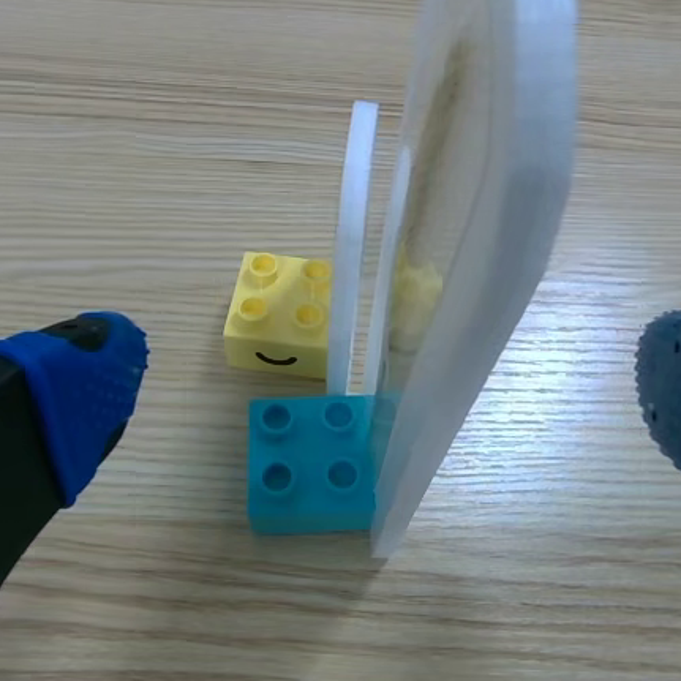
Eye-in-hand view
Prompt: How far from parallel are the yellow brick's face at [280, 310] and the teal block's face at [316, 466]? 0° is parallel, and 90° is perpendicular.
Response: 8°

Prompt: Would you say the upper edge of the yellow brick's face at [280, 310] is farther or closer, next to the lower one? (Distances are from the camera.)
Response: farther

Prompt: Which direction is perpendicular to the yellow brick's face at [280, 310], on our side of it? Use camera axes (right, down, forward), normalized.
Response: [0.00, -0.37, -0.93]

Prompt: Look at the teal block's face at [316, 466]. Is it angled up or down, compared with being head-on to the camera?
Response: up

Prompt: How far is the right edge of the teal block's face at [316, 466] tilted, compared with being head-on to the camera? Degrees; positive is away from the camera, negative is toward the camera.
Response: 0

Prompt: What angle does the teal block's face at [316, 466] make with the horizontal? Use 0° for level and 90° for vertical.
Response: 2°

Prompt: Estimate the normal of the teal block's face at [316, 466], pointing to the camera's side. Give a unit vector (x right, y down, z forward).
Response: [0.03, -0.50, -0.87]

